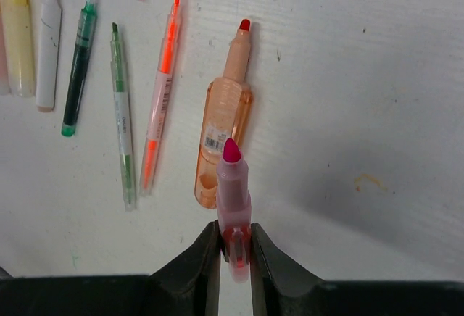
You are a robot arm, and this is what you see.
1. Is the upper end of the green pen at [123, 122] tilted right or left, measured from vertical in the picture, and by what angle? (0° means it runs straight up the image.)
5° left
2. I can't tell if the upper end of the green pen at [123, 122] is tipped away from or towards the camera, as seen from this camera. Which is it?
Towards
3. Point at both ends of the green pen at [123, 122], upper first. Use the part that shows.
[115, 23] and [130, 210]
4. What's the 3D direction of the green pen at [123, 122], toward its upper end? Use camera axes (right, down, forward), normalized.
x=0.07, y=-0.94, z=-0.34
